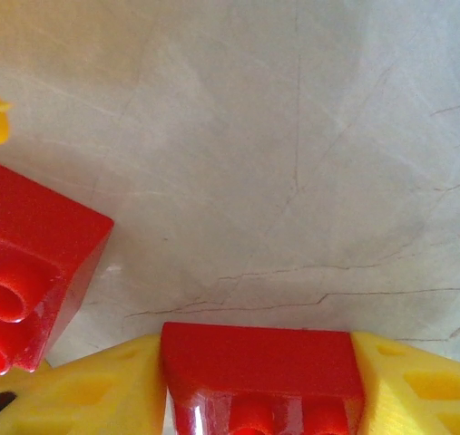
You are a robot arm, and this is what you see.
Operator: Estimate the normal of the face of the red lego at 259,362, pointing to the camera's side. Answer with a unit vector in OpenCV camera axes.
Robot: x=-0.01, y=-0.82, z=-0.58
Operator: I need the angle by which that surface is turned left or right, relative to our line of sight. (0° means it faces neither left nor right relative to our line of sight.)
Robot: right by 3°
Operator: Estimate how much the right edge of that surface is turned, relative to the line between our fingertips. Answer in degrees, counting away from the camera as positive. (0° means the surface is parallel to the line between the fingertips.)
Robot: 2
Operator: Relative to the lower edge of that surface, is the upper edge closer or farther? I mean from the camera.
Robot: farther
